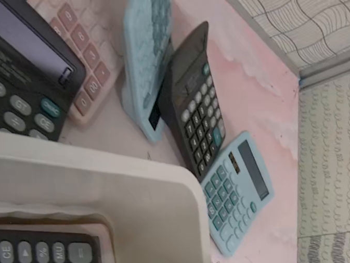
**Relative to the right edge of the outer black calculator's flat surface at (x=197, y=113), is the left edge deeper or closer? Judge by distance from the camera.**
Closer

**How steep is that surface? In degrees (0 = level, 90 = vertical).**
12°

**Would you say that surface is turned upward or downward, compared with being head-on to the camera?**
Up

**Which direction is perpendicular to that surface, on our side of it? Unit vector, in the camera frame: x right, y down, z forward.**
(0.84, -0.13, -0.52)

